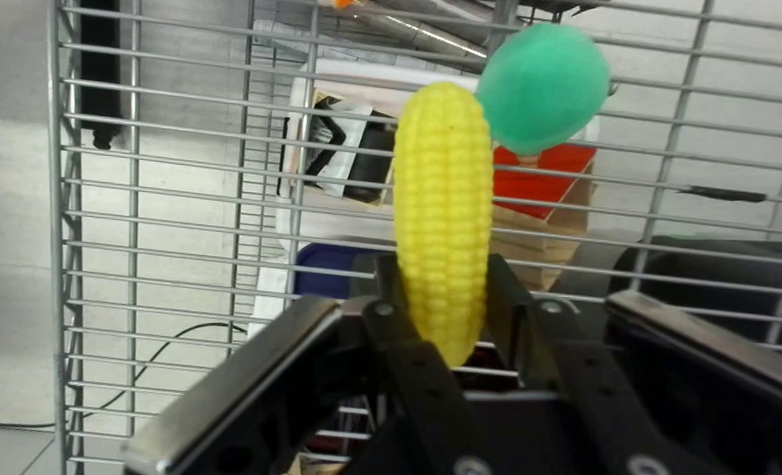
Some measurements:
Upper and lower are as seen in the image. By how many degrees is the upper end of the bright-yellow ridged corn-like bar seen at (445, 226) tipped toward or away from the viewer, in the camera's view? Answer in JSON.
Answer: {"direction": "toward", "degrees": 7}
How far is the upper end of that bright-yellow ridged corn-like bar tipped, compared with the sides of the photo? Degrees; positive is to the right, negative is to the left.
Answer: -1
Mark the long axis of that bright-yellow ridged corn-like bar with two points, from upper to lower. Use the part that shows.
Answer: (443, 83) and (447, 366)
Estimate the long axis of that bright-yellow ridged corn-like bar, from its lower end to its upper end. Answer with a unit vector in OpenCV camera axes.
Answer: x=-0.03, y=-0.99, z=-0.14
